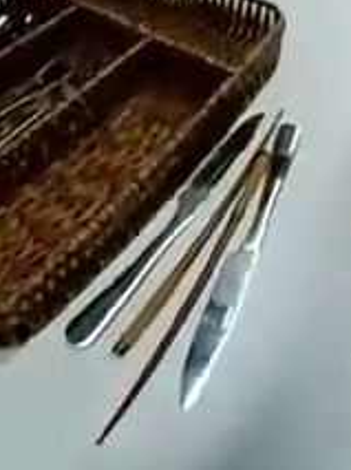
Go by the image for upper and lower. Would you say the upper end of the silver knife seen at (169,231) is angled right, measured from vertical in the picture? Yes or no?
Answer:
Yes.
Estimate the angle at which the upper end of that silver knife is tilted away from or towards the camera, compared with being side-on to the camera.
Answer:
28 degrees away.
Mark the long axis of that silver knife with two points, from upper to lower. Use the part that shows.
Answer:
(255,109) and (73,345)
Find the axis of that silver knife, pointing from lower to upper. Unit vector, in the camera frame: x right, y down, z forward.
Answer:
[0.52, -0.74, 0.43]
